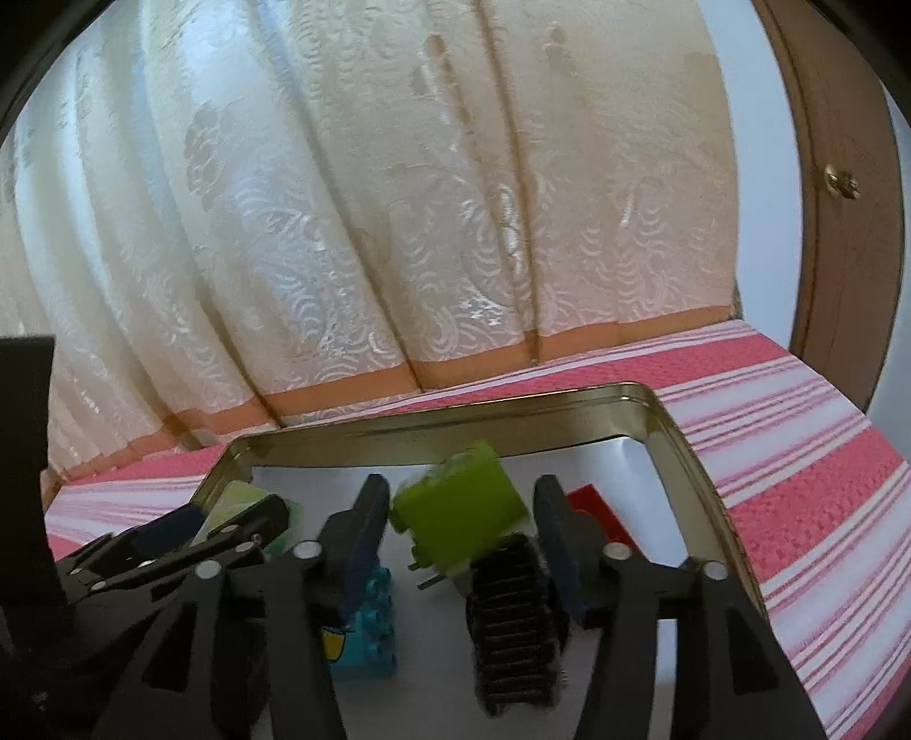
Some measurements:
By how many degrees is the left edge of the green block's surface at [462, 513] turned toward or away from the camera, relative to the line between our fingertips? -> 7 degrees toward
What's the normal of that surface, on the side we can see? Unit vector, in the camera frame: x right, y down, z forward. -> x=0.12, y=-0.19, z=-0.97
